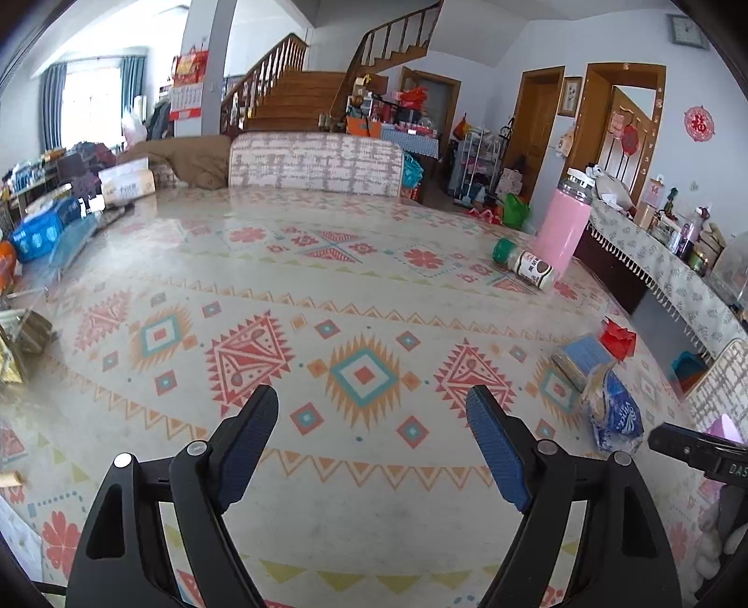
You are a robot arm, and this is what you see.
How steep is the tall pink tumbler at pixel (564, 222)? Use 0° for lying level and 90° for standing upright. 88°
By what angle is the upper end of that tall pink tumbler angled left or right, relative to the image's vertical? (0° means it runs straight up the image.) 20° right
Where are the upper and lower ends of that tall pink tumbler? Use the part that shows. (581, 171) and (543, 272)
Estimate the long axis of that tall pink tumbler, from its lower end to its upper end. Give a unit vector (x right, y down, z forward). [0.16, -0.81, -0.57]
